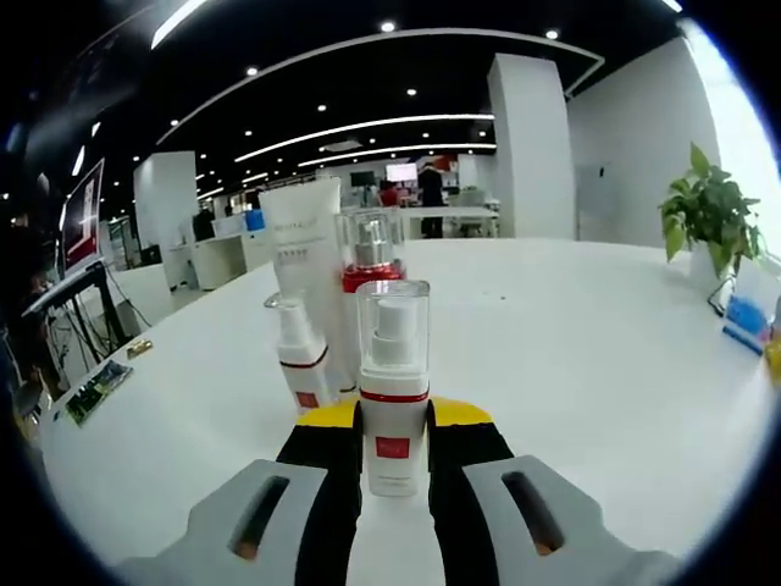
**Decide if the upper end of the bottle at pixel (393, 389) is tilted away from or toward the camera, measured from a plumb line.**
Away

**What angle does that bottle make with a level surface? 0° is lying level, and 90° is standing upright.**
78 degrees

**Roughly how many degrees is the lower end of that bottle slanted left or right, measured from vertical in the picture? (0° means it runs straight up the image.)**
Left by 1 degree

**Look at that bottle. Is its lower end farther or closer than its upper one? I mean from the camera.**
Farther

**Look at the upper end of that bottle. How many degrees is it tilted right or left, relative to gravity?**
Right by 6 degrees

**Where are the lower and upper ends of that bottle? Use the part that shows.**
(391, 496) and (395, 281)

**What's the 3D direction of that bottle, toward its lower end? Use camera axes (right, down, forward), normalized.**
x=-0.01, y=0.98, z=0.18

